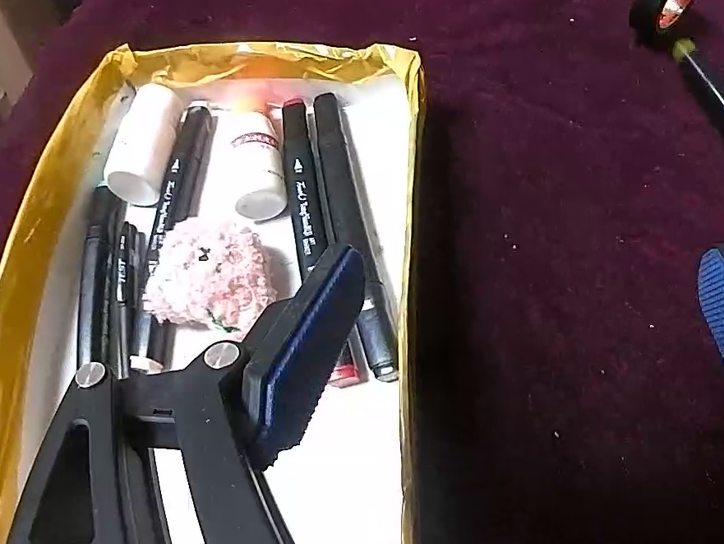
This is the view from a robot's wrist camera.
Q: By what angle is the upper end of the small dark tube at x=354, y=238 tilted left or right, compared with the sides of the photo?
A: 14° left
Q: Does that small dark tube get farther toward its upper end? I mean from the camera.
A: Yes
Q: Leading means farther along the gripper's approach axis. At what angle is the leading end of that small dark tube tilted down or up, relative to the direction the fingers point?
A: 35° up
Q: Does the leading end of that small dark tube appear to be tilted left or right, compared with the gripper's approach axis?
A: Left
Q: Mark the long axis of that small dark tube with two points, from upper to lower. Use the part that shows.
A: x=323, y=94 and x=397, y=379
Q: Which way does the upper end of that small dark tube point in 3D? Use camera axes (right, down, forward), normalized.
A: [-0.22, -0.87, 0.43]
